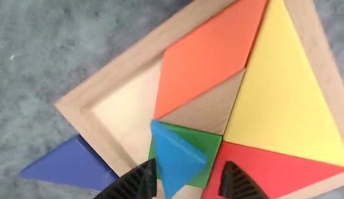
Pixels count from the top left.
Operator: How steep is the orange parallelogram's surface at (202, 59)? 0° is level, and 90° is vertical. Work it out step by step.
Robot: Normal (right, down, forward): x=-0.07, y=0.36, z=-0.93
Up: x=-0.02, y=0.41, z=-0.91
Result: 4°.
